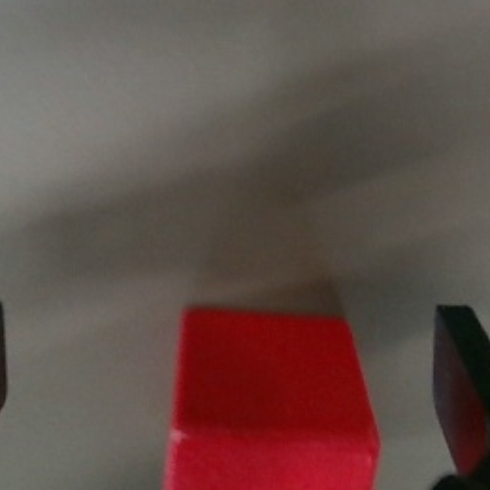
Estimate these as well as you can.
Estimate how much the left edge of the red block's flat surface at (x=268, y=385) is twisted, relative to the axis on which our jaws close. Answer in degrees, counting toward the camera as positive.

7

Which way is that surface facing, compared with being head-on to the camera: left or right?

Right

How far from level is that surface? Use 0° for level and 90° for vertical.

90°

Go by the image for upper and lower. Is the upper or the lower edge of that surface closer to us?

The lower edge

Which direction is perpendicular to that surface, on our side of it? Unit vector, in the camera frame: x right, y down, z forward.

[0.09, -0.87, -0.49]

